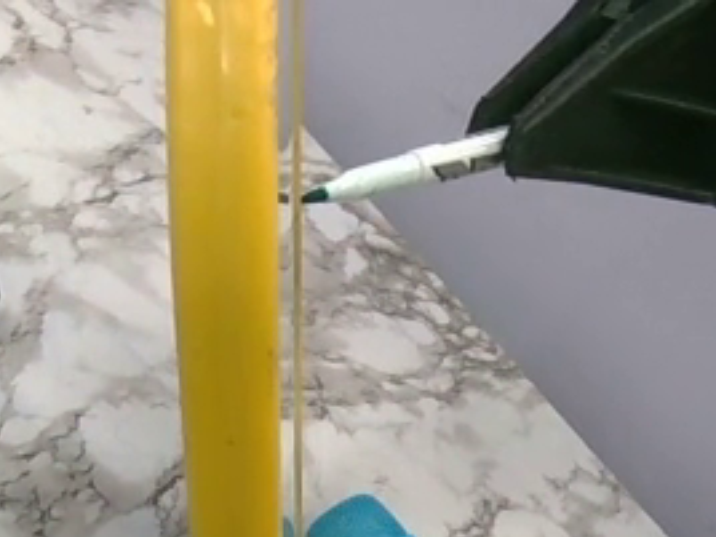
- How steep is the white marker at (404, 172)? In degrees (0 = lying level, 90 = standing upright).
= 31 degrees
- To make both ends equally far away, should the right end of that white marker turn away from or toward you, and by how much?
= turn it 28 degrees toward me
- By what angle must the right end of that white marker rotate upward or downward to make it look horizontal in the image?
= turn it 15 degrees downward
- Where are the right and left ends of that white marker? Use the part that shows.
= (508, 145) and (302, 198)
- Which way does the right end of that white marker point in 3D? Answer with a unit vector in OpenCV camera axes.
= [0.88, -0.24, 0.41]
